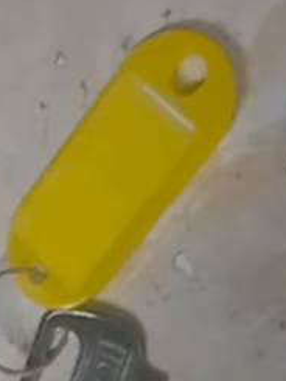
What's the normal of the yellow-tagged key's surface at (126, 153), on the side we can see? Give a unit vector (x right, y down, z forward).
x=-0.26, y=-0.26, z=-0.93

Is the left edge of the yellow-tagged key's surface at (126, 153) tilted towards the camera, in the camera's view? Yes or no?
No.

